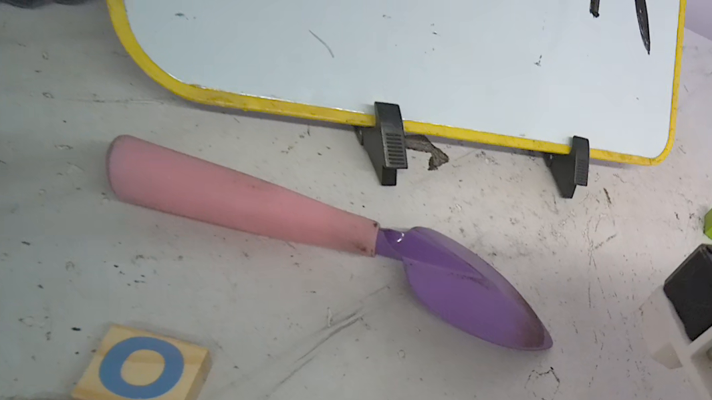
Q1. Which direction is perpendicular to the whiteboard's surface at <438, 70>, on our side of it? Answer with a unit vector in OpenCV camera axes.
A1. [0.20, -0.06, -0.98]

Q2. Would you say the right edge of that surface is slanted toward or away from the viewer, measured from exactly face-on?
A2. Away.

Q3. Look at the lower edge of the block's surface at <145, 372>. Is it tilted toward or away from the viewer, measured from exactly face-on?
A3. Toward.

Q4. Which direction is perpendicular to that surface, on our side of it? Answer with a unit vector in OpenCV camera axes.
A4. [0.15, -0.67, -0.73]

